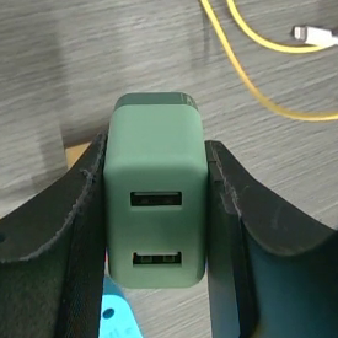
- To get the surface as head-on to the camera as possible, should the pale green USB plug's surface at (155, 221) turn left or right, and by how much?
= turn it right by 3 deg
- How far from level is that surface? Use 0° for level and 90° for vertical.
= 26 deg
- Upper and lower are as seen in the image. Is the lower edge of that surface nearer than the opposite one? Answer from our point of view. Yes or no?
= no
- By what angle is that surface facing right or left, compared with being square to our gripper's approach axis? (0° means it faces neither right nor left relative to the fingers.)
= left by 1 deg
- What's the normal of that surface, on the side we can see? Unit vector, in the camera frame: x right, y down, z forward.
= (-0.01, 0.50, -0.86)
